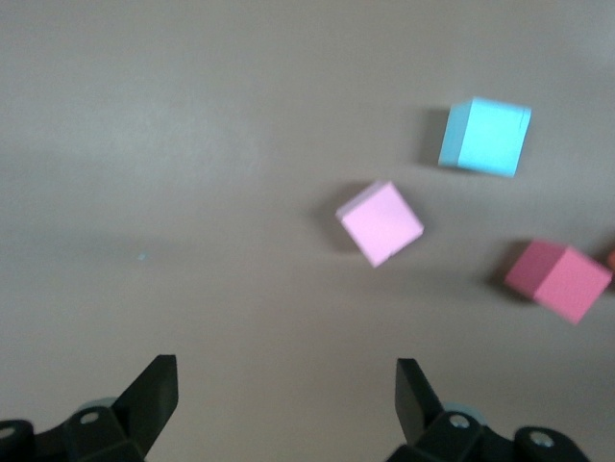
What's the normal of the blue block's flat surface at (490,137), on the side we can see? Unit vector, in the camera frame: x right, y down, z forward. x=0.00, y=0.18, z=-0.98
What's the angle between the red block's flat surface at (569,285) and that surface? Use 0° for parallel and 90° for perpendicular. 2 degrees.
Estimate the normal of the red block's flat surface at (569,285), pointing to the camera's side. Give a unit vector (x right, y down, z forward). x=0.03, y=0.16, z=-0.99
